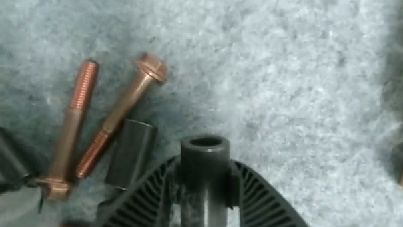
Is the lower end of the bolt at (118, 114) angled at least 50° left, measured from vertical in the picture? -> nope
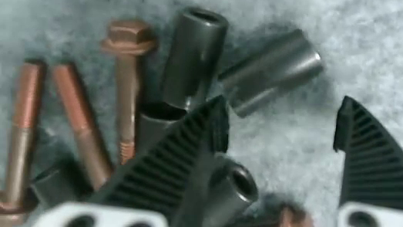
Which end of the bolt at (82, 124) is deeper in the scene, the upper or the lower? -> the lower end
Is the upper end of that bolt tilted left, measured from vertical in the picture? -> yep
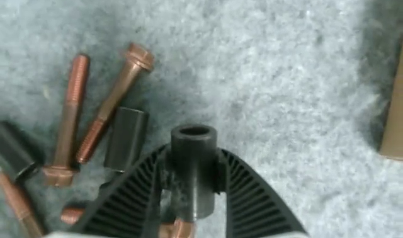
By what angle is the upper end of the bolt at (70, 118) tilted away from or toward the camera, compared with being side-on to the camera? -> away from the camera by 3°
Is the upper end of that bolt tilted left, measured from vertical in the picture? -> nope
